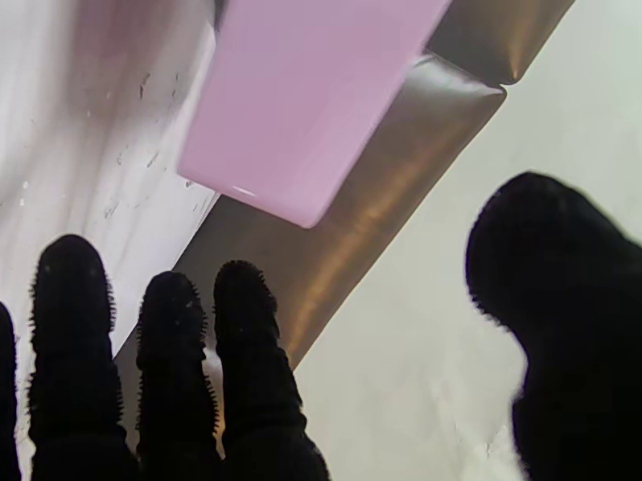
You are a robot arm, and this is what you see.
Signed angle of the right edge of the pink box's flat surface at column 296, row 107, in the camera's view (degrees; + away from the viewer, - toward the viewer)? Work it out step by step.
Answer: Normal (right, down, forward): x=0.07, y=0.45, z=-0.89
Result: 2
